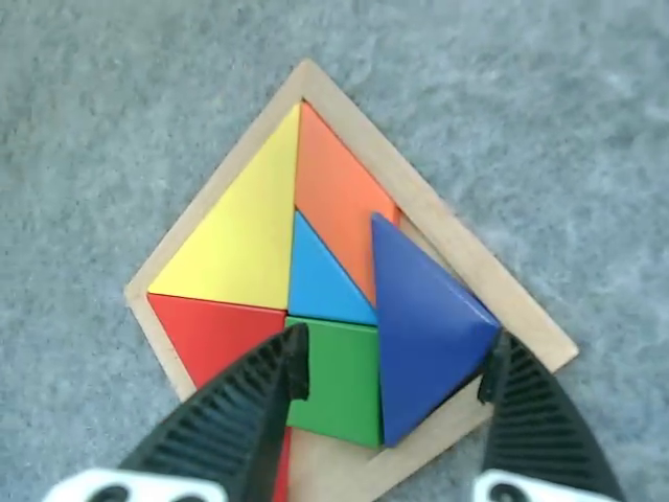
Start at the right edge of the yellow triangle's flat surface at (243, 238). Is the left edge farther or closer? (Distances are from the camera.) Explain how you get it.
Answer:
Normal (right, down, forward): (-0.55, -0.07, -0.84)
Result: Farther
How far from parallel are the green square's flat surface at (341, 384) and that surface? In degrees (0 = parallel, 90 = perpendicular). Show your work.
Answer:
Normal (right, down, forward): (-0.49, 0.00, -0.87)
Other normal: (-0.55, -0.07, -0.84)
Result: 6 deg
